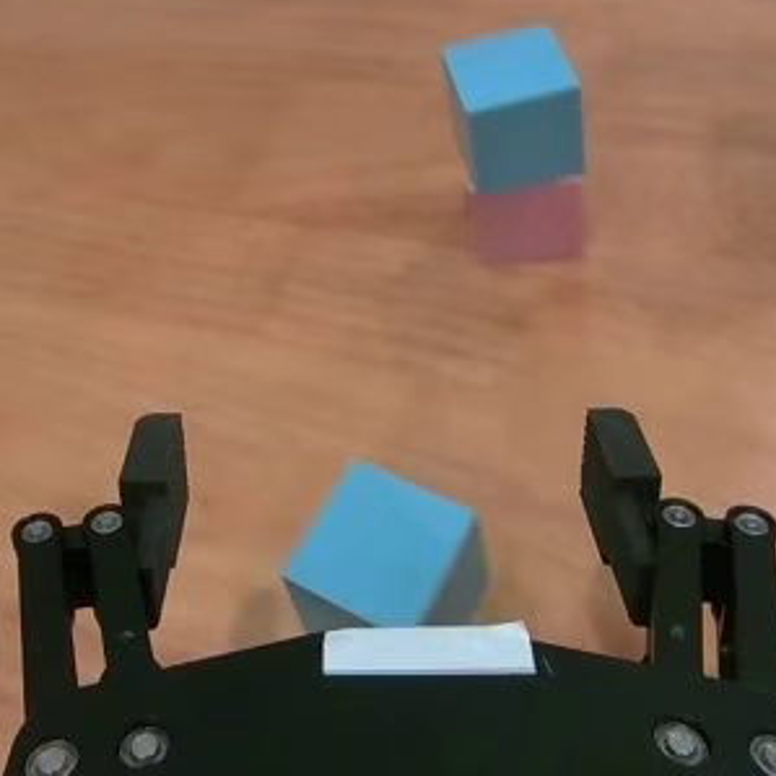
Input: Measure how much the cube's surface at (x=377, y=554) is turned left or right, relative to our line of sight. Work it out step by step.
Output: Normal (right, down, forward): x=-0.15, y=-0.59, z=-0.79
Result: 10° left
